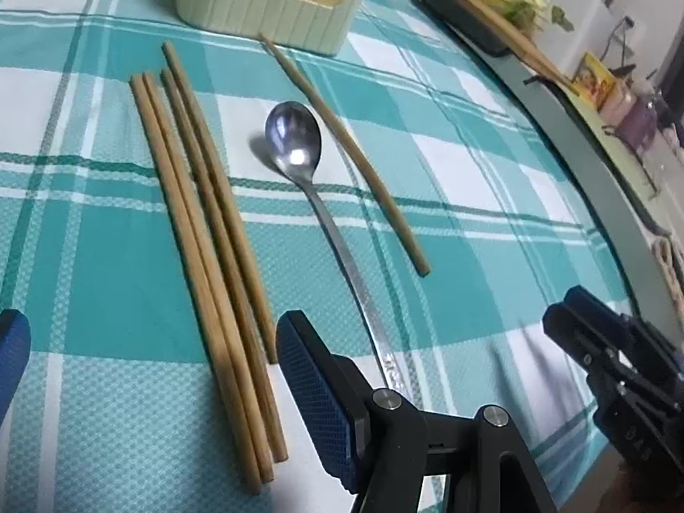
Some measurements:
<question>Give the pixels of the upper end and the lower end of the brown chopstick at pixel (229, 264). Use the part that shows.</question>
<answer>(165, 68) and (281, 461)</answer>
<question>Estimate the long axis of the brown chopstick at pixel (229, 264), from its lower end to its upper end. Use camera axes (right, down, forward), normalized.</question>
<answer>[-0.39, -0.84, 0.38]</answer>
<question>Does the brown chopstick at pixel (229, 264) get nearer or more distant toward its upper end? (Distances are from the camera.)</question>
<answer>more distant</answer>
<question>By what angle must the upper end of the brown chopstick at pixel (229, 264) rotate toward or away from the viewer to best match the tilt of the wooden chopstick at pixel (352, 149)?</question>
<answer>turn it toward the viewer by 3 degrees</answer>
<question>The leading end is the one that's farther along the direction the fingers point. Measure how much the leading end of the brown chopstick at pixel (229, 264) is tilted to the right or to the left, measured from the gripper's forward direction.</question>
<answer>left by 11 degrees</answer>
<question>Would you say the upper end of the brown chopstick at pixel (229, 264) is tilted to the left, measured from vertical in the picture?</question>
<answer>yes</answer>
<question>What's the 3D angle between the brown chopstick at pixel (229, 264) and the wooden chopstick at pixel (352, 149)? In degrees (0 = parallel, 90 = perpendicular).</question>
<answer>5 degrees</answer>
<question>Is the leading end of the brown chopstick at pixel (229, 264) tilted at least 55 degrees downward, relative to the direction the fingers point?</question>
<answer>no</answer>
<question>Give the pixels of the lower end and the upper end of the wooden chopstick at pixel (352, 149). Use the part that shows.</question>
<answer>(428, 274) and (261, 33)</answer>
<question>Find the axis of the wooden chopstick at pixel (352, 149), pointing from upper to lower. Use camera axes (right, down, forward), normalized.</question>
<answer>[0.45, 0.84, -0.32]</answer>
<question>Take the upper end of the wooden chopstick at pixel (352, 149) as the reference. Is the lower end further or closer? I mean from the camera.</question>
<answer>closer</answer>
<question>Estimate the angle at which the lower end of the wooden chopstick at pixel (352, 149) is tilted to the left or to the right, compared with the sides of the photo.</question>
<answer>right by 35 degrees</answer>
